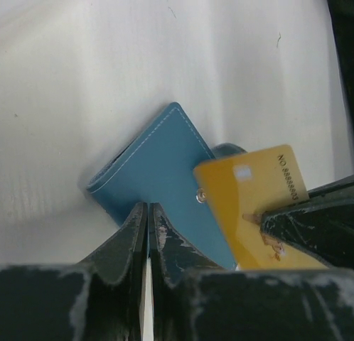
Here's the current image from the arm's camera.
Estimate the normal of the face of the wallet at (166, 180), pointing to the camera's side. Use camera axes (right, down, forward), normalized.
x=0.64, y=-0.08, z=-0.77
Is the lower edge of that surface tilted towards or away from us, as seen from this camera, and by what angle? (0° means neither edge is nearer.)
Towards by 4°.
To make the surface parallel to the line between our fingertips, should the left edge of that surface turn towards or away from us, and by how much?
Turn it away from us by 35°.
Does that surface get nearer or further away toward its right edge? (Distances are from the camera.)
Further away.
